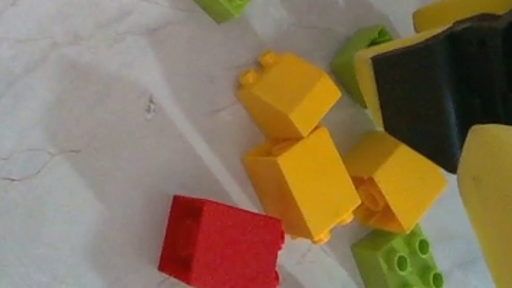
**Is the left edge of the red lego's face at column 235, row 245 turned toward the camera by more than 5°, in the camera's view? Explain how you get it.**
Normal (right, down, forward): [0.53, -0.01, -0.85]
Result: yes

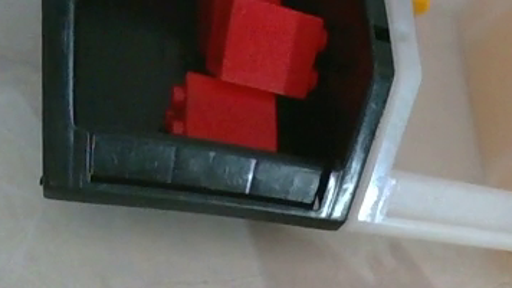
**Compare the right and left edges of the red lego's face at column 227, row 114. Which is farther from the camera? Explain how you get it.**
Normal (right, down, forward): [0.30, -0.50, -0.81]
Result: right

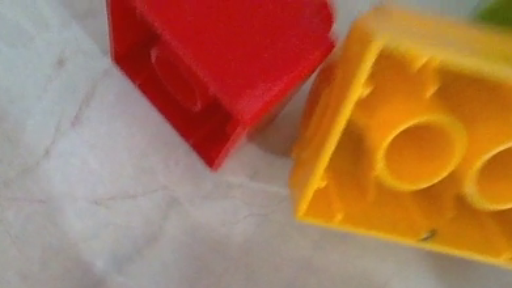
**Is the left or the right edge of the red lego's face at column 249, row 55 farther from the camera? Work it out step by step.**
Normal (right, down, forward): [0.20, -0.22, -0.95]
Result: right

